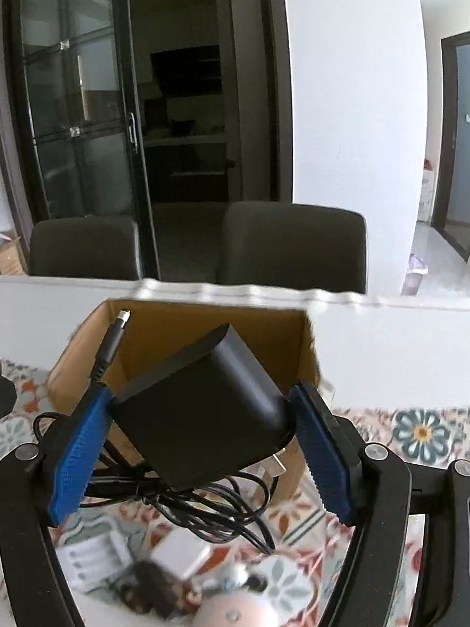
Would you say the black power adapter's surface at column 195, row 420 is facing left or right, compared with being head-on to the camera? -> Left.
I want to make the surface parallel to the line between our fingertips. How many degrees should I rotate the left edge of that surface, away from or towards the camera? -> Turn it 10° towards the camera.
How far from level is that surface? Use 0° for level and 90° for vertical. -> 69°.
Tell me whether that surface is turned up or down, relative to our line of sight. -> Down.
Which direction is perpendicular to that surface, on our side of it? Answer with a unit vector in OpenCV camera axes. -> [-0.07, 0.24, -0.97]
